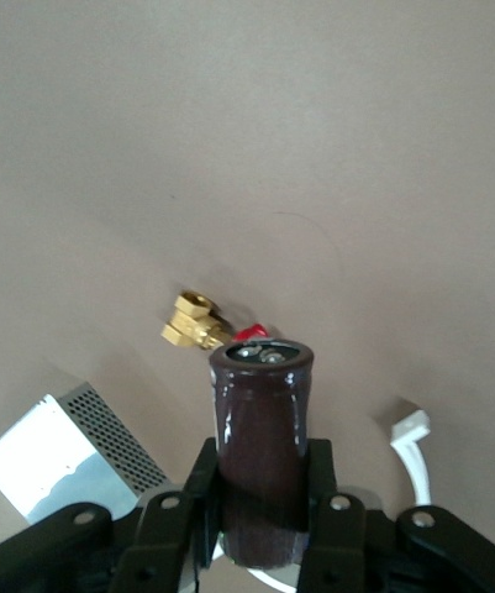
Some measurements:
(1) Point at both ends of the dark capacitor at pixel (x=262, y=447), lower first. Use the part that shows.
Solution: (x=268, y=568) and (x=257, y=340)
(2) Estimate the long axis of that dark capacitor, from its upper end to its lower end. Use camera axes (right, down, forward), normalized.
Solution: [0.04, 0.99, 0.16]
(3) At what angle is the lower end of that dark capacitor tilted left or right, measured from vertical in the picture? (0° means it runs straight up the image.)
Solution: 3 degrees right
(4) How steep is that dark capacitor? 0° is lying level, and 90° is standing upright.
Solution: 1 degree
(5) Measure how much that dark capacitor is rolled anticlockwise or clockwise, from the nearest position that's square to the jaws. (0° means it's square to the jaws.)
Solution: 0 degrees
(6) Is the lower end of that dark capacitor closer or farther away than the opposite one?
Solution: Farther away
